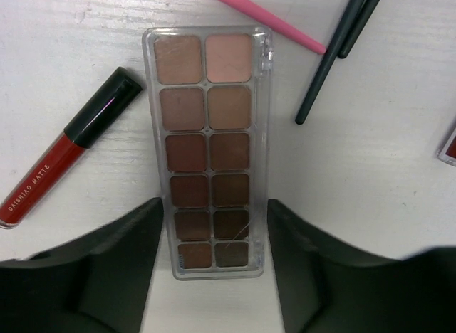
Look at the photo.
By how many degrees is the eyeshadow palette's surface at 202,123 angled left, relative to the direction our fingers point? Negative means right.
-3
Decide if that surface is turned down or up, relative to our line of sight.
Down.
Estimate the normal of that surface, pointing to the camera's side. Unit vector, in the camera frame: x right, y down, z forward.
[0.05, 0.35, -0.93]
